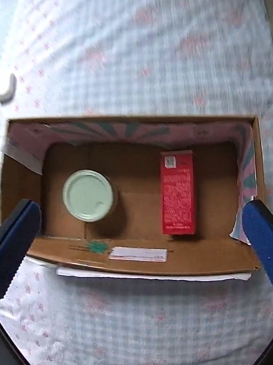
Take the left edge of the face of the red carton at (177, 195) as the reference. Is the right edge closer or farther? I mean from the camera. Closer
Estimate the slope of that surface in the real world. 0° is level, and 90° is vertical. 9 degrees
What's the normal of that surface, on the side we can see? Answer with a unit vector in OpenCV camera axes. [-0.33, -0.04, -0.94]
